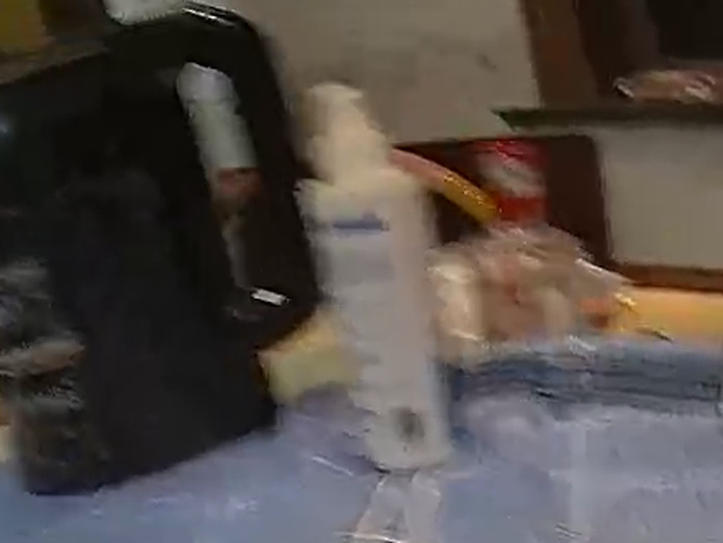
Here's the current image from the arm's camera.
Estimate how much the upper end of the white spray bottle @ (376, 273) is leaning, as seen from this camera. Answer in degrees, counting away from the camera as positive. -5
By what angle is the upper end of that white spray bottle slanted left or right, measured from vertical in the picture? 12° left
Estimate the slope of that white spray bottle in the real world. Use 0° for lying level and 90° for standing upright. 84°
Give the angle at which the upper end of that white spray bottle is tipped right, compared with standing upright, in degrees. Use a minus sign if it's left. 0
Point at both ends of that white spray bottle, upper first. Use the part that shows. (333, 84) and (414, 468)
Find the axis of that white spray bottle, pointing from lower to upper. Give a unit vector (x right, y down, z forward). x=-0.18, y=-0.98, z=-0.08
